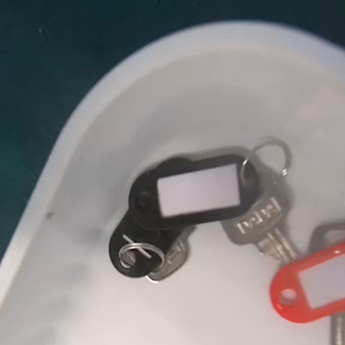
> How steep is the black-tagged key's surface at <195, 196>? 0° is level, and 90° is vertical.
13 degrees.
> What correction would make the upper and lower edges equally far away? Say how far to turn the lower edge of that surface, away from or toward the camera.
Turn it toward the camera by 5 degrees.
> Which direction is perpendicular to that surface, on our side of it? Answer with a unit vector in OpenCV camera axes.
x=-0.02, y=0.04, z=-1.00
